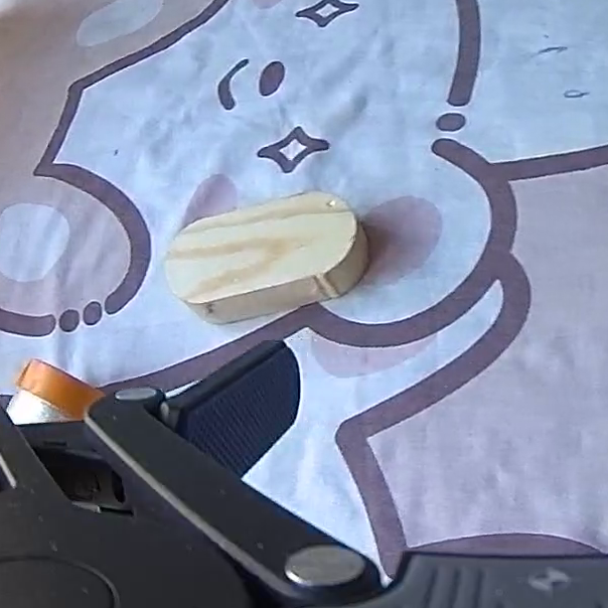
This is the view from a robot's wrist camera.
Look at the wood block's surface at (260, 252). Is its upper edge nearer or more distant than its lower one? more distant
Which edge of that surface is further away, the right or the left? left
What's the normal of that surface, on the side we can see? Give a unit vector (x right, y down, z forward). x=-0.32, y=-0.36, z=-0.88
